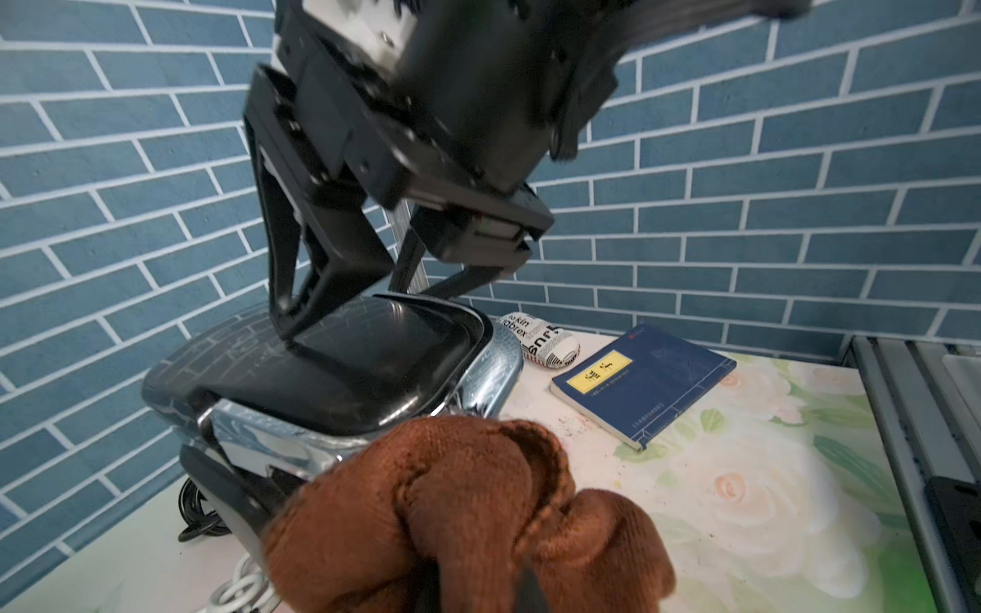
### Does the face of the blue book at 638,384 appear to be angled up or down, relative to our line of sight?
Up.

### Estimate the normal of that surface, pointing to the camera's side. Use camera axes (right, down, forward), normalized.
x=-0.17, y=-0.87, z=-0.46

